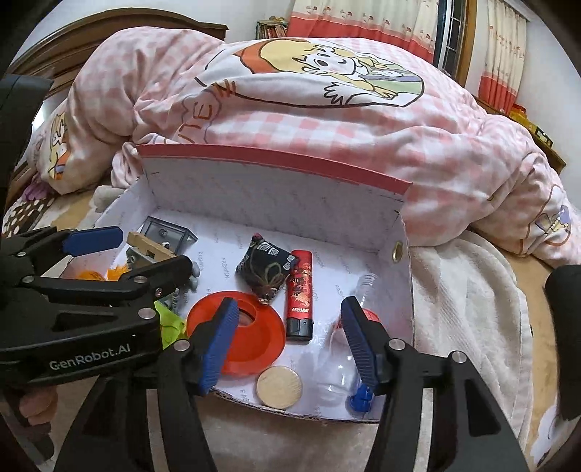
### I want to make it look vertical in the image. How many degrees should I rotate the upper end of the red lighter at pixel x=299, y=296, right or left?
turn it left by 2 deg

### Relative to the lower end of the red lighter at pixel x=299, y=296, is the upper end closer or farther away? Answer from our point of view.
farther away

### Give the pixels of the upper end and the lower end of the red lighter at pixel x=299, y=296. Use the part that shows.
x=301, y=249 and x=297, y=342

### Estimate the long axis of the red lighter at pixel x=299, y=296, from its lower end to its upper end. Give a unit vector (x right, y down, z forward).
(0.06, -0.74, 0.67)

